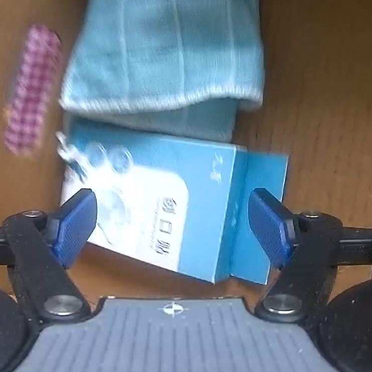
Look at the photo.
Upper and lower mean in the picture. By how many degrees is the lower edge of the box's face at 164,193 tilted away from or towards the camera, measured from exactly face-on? away by 1 deg
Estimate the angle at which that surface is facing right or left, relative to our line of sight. left by 28 deg
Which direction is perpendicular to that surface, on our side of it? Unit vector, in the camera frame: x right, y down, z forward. x=-0.42, y=0.00, z=-0.91
